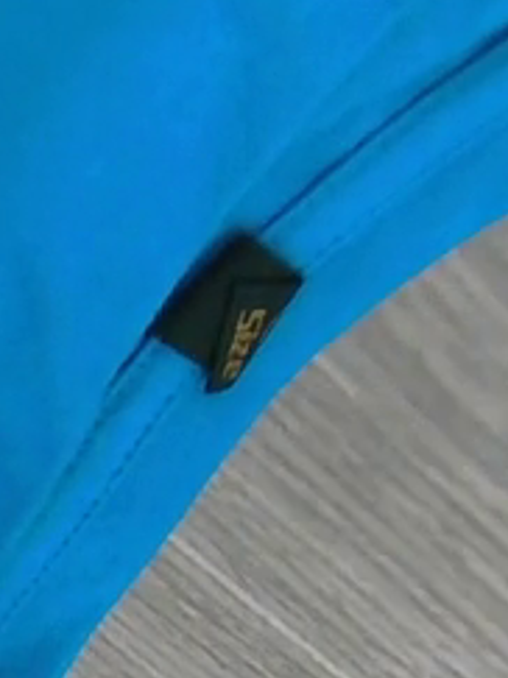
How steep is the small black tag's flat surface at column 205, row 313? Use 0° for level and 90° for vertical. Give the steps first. Normal (right, down, forward): (0.36, 0.36, -0.86)
Up: (0.44, 0.29, -0.85)
Result: 6°.
